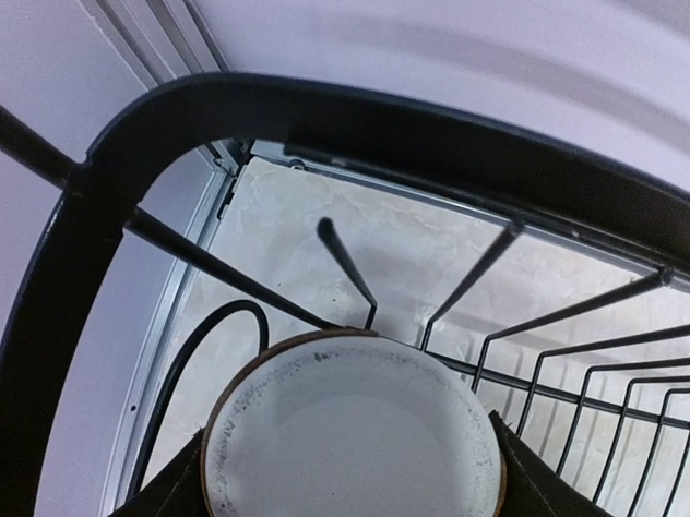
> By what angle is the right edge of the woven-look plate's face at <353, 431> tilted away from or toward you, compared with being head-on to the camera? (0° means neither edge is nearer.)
2° away
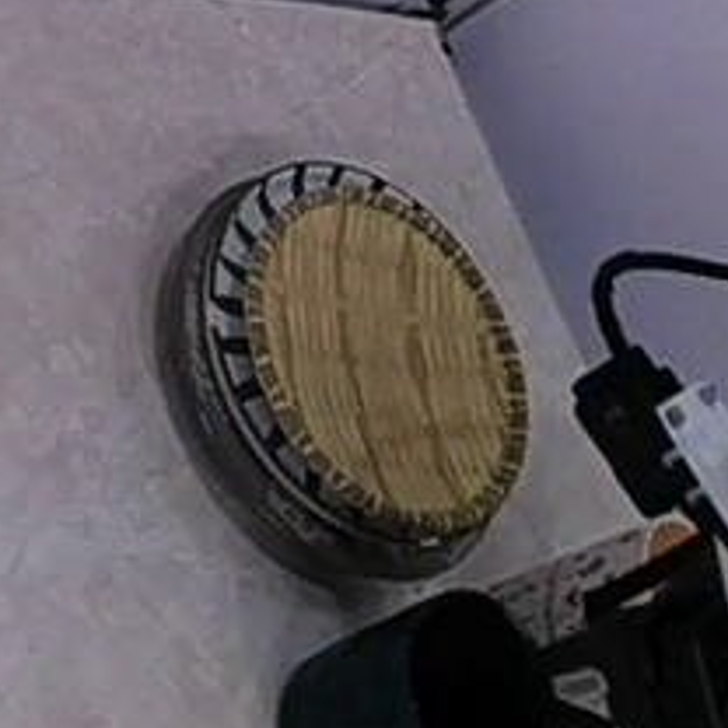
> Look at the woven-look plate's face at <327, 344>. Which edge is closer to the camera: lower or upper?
lower
